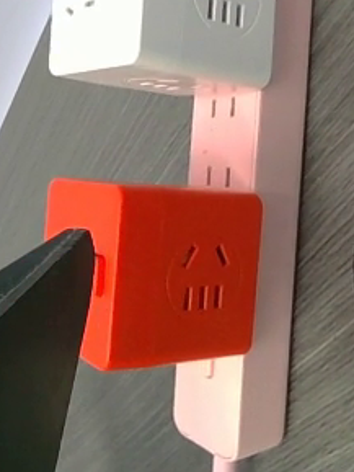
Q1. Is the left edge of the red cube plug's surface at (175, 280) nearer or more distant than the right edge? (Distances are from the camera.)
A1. nearer

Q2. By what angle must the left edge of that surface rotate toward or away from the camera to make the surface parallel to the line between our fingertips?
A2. turn it 40 degrees away from the camera

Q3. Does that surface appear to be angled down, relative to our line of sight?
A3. yep

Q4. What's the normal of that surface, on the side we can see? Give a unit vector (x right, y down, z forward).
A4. [0.57, 0.16, -0.81]

